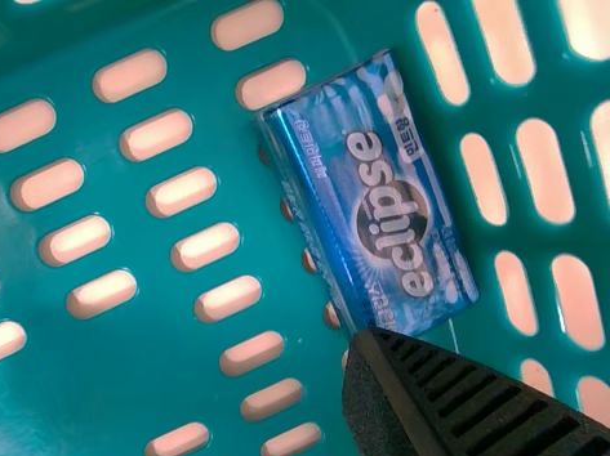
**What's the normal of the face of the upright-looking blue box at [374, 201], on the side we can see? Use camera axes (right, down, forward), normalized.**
[0.31, 0.06, -0.95]

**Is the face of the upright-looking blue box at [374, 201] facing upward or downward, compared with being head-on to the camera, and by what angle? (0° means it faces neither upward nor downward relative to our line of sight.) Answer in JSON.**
{"direction": "down", "degrees": 1}

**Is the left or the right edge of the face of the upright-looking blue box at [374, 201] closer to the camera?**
left

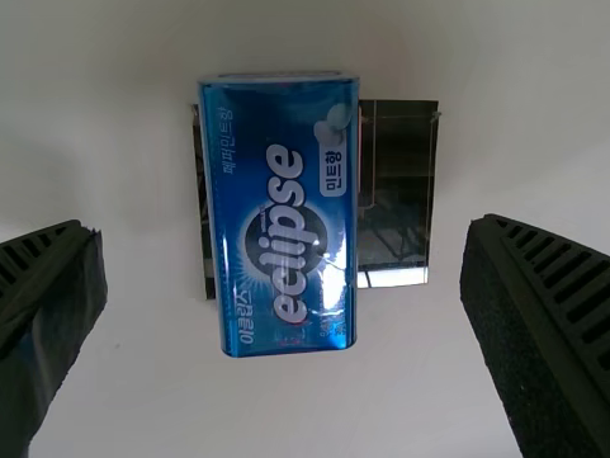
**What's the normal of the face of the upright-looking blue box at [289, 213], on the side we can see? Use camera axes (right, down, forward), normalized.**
[0.08, 0.38, -0.92]

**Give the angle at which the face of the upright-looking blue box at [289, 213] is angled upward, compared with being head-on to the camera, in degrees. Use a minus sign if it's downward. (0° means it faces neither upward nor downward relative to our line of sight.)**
-21

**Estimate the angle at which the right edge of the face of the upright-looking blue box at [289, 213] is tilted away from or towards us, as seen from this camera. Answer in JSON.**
{"direction": "away", "degrees": 3}

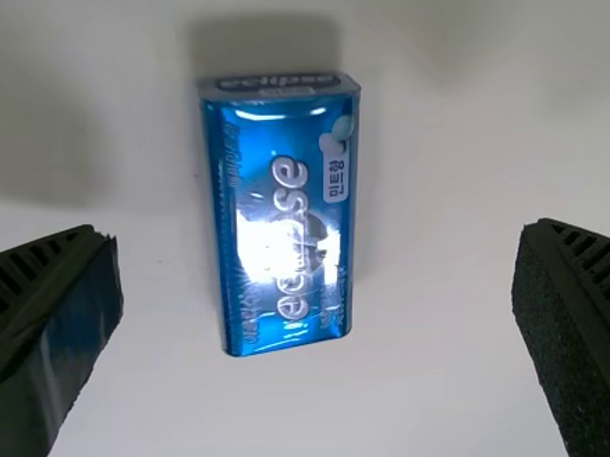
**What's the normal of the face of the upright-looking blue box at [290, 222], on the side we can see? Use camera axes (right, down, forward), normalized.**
[0.25, 0.50, -0.83]

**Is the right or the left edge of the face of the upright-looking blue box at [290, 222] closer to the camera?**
left

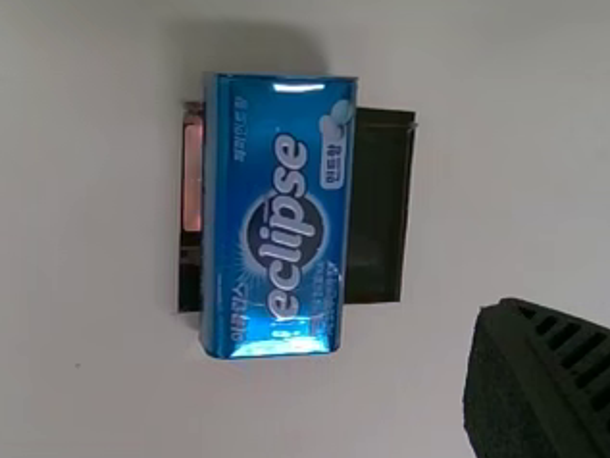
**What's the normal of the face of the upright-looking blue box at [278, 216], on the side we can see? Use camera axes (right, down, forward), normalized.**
[0.31, 0.20, -0.93]

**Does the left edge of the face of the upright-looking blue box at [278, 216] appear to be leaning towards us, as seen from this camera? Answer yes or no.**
yes

